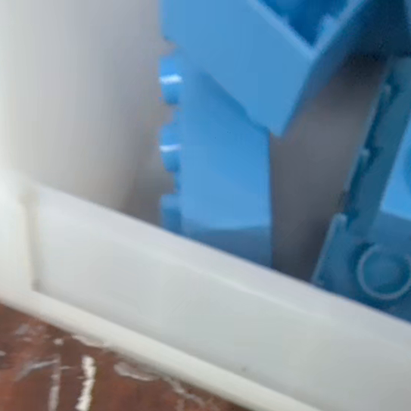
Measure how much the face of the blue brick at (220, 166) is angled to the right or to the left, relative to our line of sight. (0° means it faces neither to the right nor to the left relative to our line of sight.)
8° left.
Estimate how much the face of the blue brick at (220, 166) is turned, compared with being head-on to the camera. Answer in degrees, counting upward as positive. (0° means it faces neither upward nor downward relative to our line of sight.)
32
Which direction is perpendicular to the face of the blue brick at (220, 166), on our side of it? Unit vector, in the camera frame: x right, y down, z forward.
(-0.14, -0.48, -0.87)
